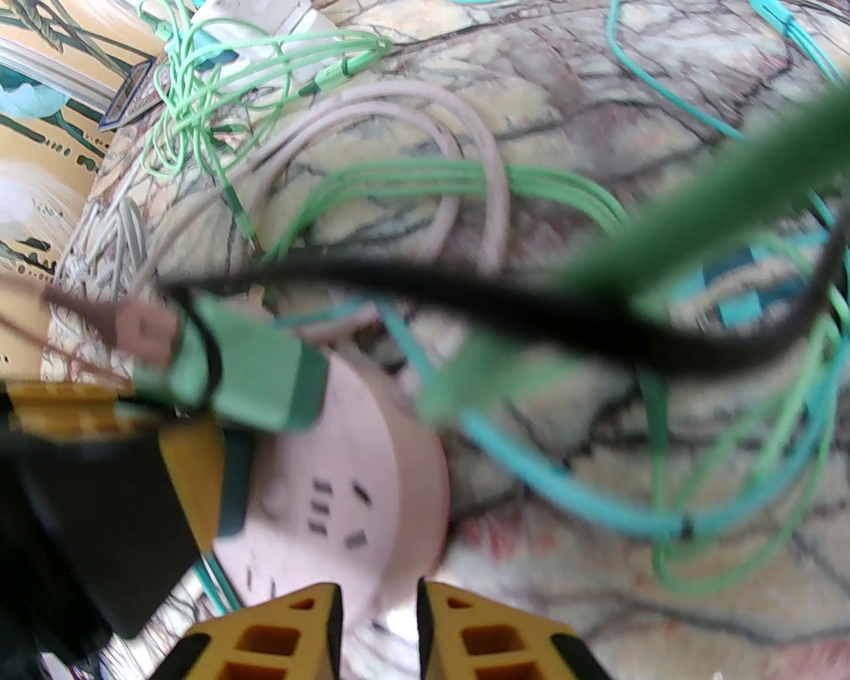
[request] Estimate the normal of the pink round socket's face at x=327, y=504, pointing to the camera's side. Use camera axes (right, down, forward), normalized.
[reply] [-0.46, -0.21, -0.86]
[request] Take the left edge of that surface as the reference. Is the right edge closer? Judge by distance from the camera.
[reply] Yes.
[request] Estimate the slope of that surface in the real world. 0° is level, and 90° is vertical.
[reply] 2 deg.
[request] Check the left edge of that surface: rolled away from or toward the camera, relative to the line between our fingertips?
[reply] Away.
